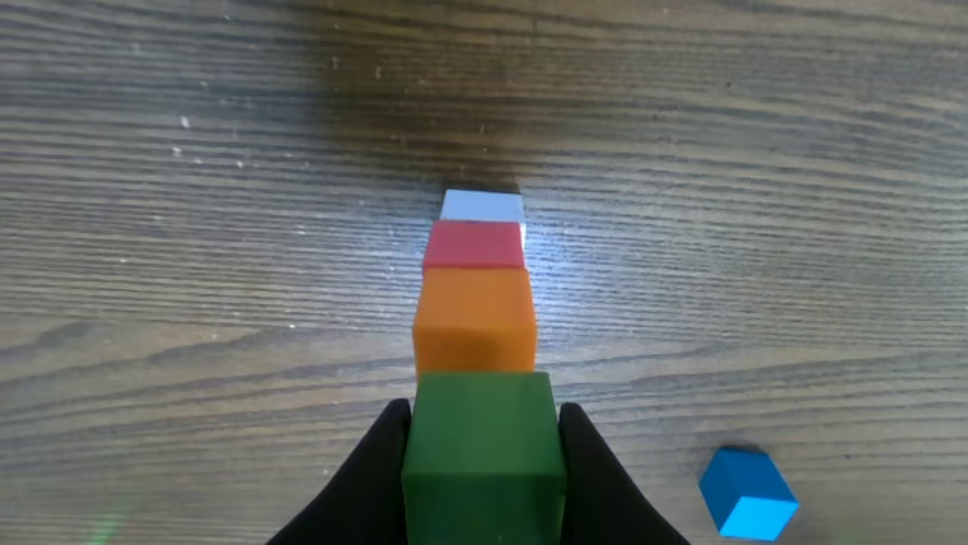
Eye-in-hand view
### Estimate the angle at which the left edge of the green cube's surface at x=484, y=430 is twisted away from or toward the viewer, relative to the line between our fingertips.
1 degree away from the viewer

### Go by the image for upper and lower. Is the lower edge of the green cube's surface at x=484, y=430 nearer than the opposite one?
Yes

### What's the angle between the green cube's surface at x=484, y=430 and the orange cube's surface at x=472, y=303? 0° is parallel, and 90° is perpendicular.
7 degrees

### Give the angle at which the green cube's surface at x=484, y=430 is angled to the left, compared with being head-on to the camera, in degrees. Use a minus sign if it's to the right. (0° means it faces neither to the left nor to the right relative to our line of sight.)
0

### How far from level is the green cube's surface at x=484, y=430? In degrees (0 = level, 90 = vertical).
82 degrees

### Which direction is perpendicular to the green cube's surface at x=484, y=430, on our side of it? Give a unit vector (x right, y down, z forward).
x=0.00, y=-0.82, z=-0.58

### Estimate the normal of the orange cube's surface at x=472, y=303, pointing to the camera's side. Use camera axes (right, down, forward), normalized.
x=0.04, y=-0.75, z=-0.66

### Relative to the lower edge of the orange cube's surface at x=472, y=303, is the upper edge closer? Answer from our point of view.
No

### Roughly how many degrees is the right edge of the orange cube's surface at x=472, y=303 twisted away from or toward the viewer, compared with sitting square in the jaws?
1 degree away from the viewer

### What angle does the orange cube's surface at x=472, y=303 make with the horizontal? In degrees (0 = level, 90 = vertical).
76 degrees

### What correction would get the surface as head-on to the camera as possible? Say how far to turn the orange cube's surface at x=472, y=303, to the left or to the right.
Turn it 2 degrees to the left

